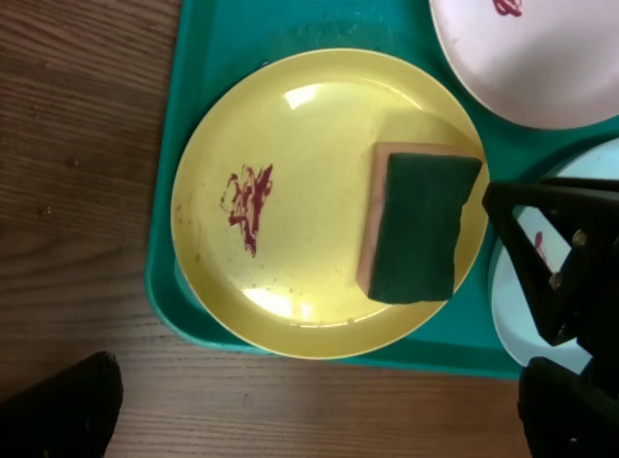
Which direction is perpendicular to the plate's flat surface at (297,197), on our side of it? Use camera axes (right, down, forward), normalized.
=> (0.15, 0.33, -0.93)
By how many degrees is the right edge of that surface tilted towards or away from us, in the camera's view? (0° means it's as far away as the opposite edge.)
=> 7° away
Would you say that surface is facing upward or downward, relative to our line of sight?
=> Down
